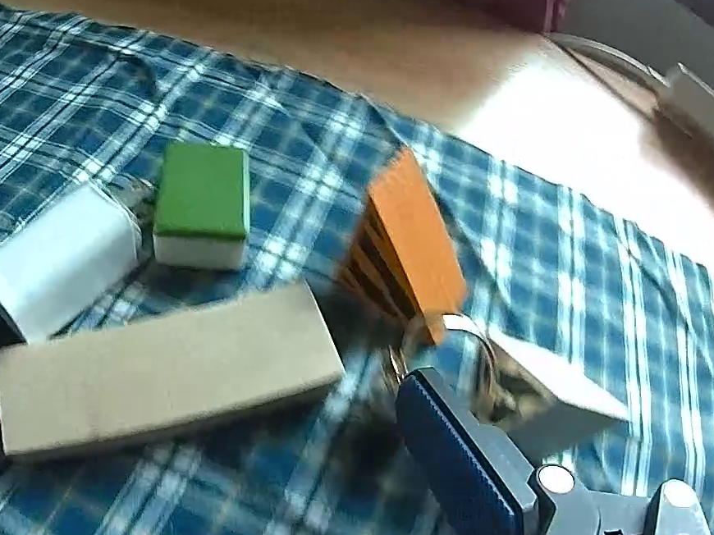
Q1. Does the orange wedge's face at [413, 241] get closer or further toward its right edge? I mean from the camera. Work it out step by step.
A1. Normal (right, down, forward): (0.78, -0.02, -0.63)
Result: Further

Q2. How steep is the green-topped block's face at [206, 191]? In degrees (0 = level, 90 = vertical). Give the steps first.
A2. Normal (right, down, forward): (0.28, -0.53, -0.80)
Up: (0.28, -0.56, -0.78)
Result: 2 degrees

